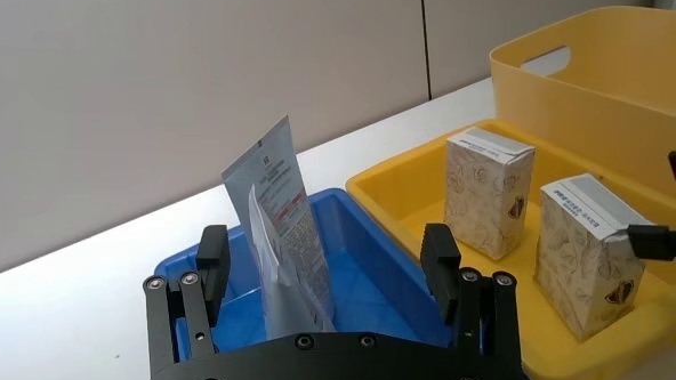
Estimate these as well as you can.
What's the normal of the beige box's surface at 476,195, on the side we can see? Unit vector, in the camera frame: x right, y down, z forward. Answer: x=-0.80, y=0.37, z=-0.46
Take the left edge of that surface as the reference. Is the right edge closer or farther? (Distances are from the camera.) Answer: closer
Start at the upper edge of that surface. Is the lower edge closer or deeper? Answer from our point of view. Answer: deeper
